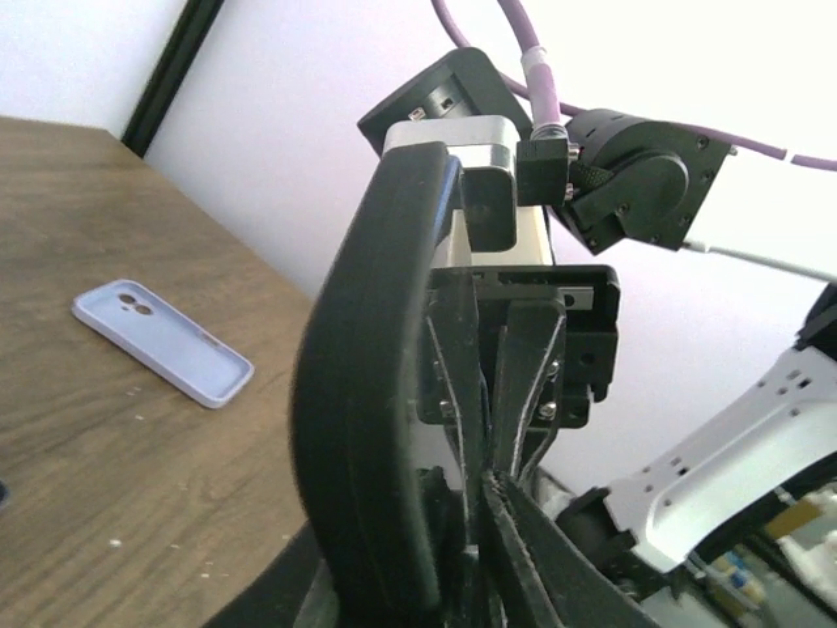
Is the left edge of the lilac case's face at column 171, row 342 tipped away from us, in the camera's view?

No

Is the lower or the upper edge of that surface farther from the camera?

Upper

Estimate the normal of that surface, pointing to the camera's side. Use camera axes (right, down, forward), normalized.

(0.58, -0.74, -0.34)

